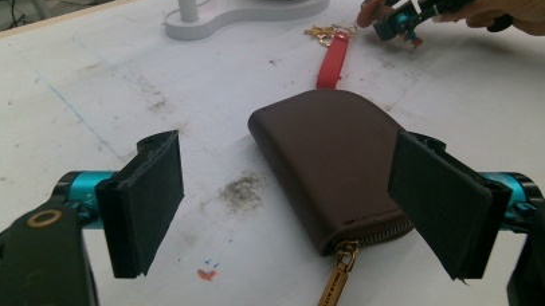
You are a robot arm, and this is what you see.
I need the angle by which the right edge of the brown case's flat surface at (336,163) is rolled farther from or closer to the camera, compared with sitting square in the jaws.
Farther from the camera by 1 degree.
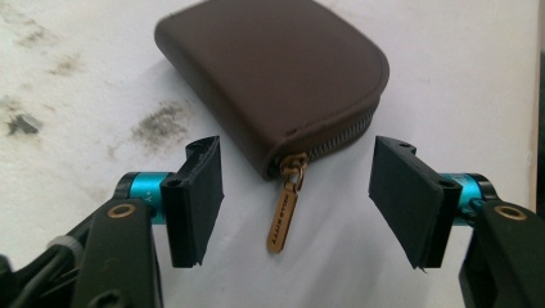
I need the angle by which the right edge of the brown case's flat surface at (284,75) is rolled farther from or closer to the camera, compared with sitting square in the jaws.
Farther from the camera by 3 degrees.
